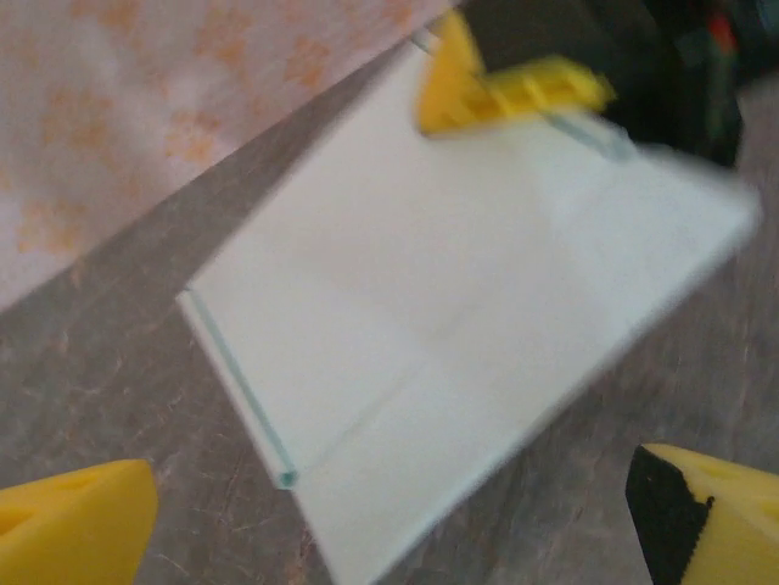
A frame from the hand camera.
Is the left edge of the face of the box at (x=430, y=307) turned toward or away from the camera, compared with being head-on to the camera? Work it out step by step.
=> Normal (right, down, forward): [-0.45, -0.33, -0.83]
Result: Away
